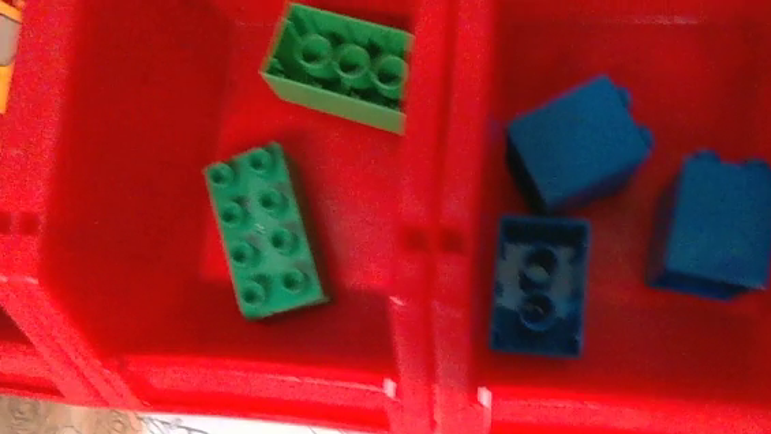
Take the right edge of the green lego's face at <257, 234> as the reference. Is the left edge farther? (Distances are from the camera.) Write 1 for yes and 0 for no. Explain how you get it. Normal (right, down, forward): [-0.14, -0.31, -0.94]
Result: 1
